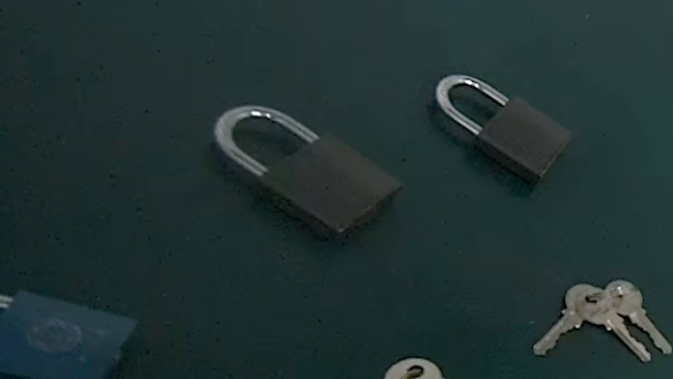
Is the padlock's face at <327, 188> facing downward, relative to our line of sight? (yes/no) no
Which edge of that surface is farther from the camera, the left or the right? right
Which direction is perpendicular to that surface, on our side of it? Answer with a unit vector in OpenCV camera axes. x=0.16, y=-0.48, z=-0.86
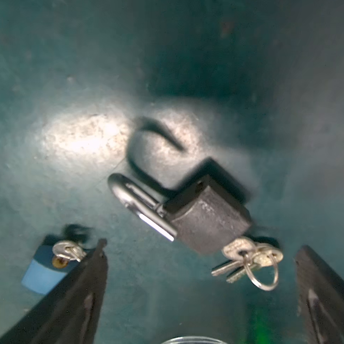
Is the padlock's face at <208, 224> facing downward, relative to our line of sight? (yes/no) yes
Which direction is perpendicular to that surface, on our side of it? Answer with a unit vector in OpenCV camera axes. x=-0.08, y=0.63, z=-0.77
